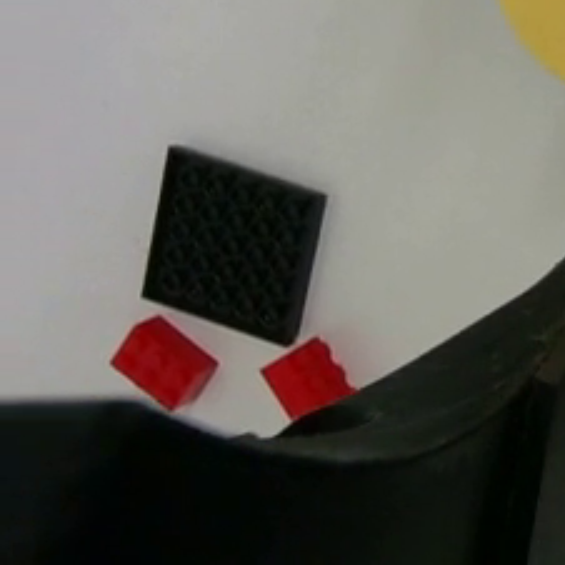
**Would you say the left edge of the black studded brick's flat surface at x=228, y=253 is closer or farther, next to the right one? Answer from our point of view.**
Farther

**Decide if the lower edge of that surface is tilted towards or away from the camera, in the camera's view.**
Away

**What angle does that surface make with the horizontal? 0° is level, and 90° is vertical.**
1°

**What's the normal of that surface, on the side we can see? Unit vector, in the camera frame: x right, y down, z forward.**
(-0.56, 0.26, -0.79)

